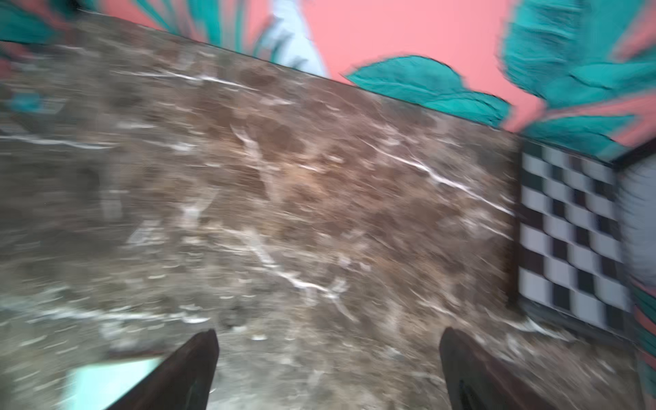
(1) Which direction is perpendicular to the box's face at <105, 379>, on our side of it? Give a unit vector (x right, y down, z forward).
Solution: (0.06, -0.42, -0.90)
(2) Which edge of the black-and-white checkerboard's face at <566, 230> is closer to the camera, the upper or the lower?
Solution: lower
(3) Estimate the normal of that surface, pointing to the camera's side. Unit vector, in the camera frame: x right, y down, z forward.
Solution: (0.05, -0.43, -0.90)
